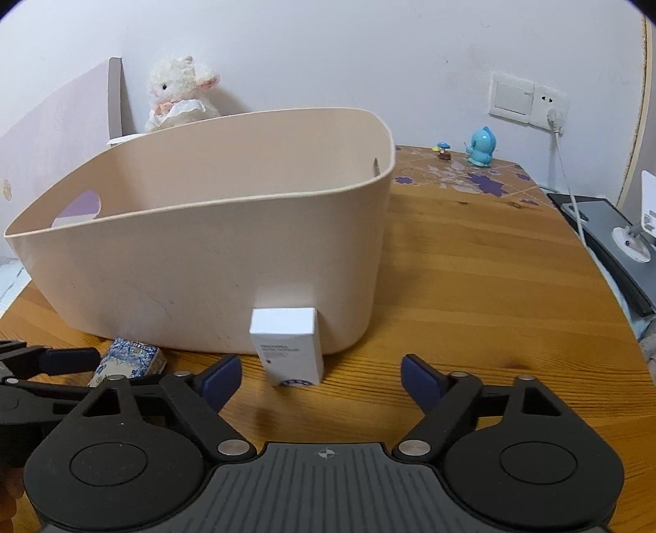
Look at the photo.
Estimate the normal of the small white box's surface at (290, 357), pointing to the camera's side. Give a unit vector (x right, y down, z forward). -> (0.01, 0.69, -0.73)
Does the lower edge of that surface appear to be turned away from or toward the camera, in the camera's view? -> away from the camera
